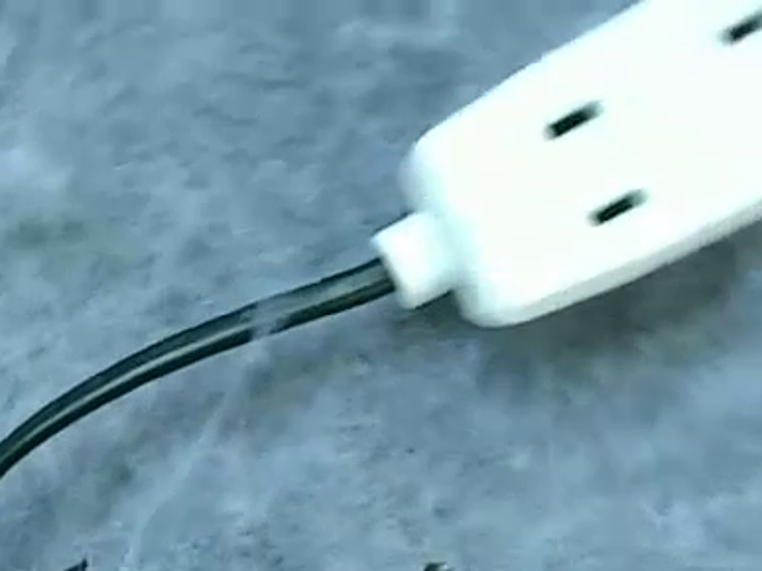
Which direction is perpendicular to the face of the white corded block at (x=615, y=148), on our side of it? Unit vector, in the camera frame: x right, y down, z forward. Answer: x=-0.03, y=0.00, z=-1.00
